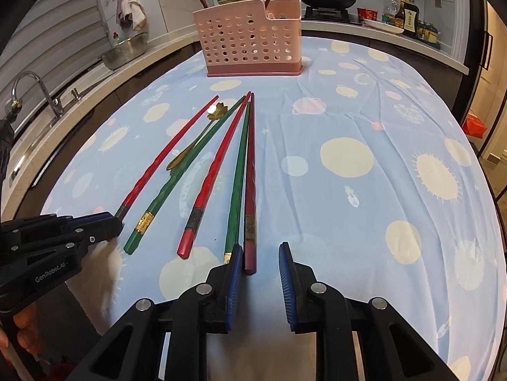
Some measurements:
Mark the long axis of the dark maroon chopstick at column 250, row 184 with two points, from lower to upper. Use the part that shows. column 250, row 274 and column 252, row 94
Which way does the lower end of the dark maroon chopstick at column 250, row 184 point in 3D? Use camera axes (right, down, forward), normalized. (0.00, 0.78, -0.63)
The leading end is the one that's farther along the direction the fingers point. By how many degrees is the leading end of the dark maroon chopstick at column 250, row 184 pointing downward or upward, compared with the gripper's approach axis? 39° upward
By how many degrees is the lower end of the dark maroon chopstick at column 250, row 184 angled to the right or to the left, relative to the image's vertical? 1° to the left
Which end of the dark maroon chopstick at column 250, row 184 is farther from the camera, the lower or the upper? the upper end
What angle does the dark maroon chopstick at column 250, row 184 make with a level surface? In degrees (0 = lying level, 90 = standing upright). 1°
